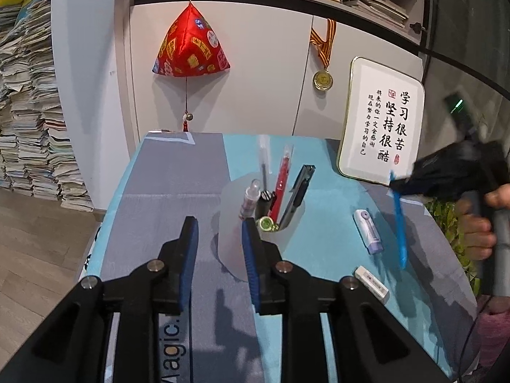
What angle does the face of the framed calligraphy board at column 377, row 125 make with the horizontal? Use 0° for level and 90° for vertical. 65 degrees
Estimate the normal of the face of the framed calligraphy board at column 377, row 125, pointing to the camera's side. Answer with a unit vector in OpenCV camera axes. [-0.07, 0.26, -0.96]
